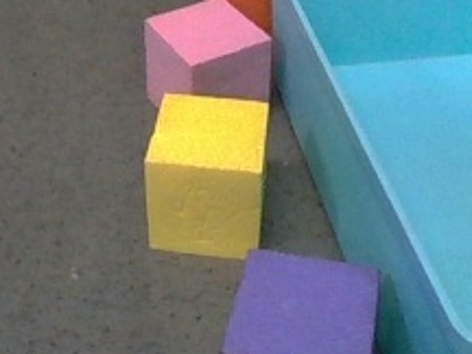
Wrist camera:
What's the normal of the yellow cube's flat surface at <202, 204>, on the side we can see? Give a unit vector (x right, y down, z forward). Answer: x=-0.12, y=0.70, z=-0.71
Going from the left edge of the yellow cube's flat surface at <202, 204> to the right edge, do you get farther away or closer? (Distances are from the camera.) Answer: Closer.
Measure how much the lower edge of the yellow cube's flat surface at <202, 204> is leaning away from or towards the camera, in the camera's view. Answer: 46° away from the camera.
